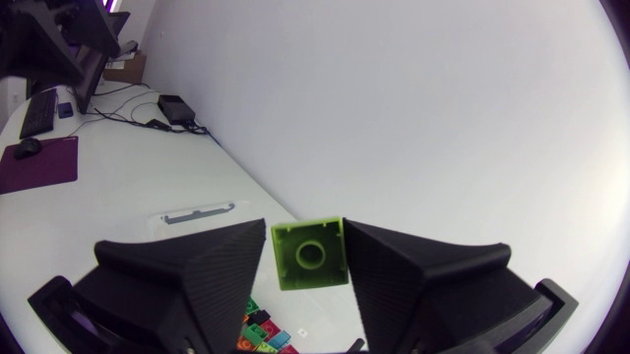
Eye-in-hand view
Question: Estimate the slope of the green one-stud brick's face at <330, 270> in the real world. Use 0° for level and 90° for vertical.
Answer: 64 degrees.

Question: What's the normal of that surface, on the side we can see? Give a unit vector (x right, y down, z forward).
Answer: (0.00, -0.03, -1.00)

